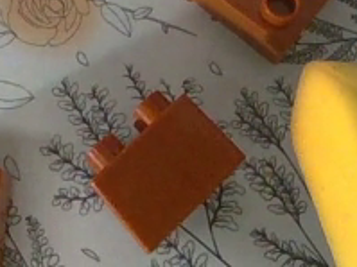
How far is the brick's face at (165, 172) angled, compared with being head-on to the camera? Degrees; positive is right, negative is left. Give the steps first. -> Normal (right, down, forward): x=0.07, y=-0.14, z=-0.99
Result: 3
